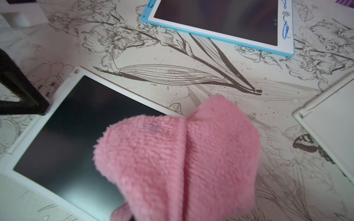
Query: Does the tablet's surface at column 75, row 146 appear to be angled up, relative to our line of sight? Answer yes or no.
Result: yes
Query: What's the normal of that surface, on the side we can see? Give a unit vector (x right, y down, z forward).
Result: (0.03, -0.33, -0.95)
